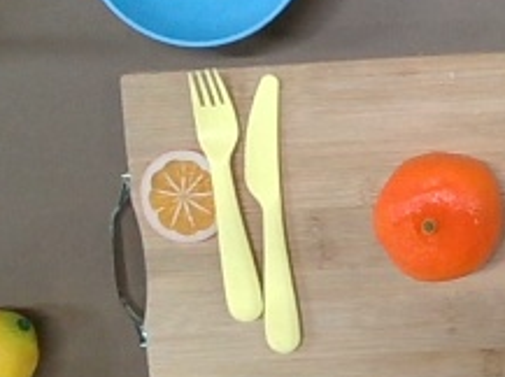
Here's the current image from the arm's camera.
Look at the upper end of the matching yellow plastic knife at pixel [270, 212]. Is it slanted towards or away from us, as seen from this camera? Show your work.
Ends: upper [255, 76]; lower [286, 352]
Axis, lower to upper (right, down, forward): x=-0.12, y=-0.98, z=-0.16
Result: towards us
